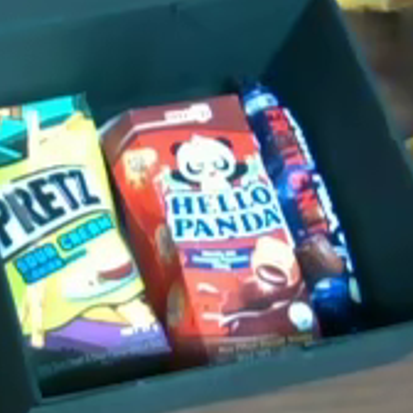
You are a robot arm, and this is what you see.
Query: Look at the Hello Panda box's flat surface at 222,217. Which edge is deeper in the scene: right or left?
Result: Right
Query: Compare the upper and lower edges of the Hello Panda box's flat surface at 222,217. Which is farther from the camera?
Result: Upper
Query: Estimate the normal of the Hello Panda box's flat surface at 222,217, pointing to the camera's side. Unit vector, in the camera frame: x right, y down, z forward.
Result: x=0.37, y=-0.48, z=-0.79
